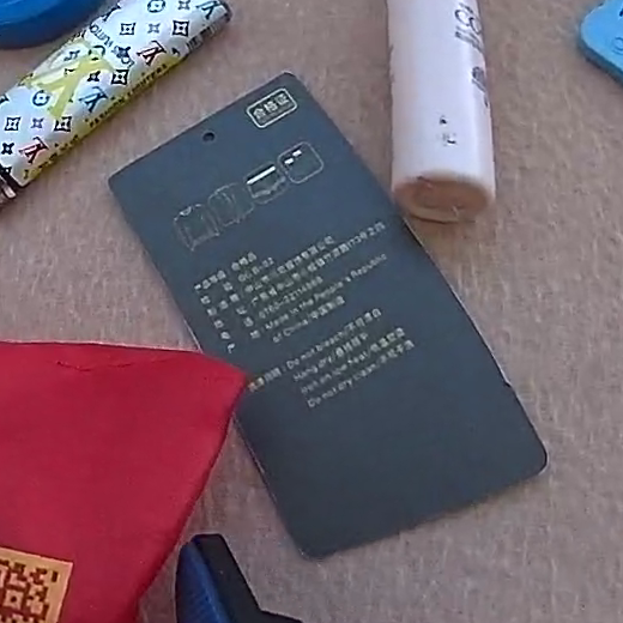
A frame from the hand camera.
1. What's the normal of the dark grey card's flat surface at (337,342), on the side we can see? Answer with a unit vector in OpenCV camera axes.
[-0.11, -0.27, -0.96]
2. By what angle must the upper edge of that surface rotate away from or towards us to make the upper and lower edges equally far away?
Turn it towards us by 14°.
